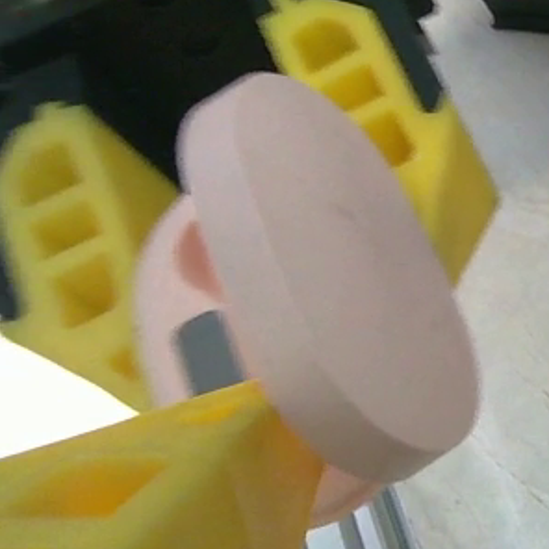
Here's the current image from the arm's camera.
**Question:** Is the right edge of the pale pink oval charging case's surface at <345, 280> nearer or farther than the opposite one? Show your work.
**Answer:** Normal (right, down, forward): x=0.70, y=-0.35, z=-0.62
Result: farther

